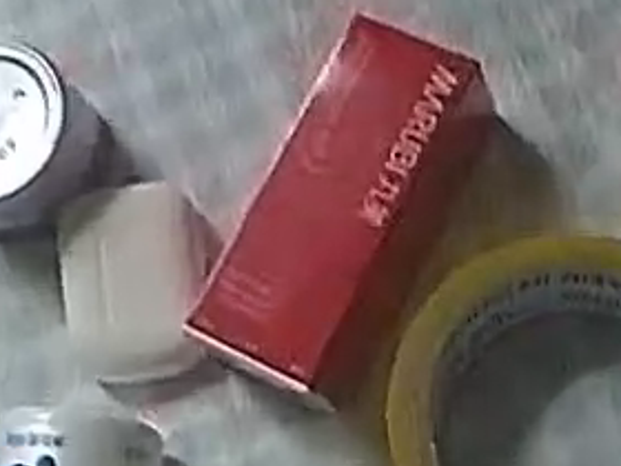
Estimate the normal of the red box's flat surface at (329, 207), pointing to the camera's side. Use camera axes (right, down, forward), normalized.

(-0.25, -0.30, -0.92)

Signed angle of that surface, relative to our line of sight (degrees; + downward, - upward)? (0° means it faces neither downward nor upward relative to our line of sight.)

-19

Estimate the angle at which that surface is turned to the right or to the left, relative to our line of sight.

15 degrees left

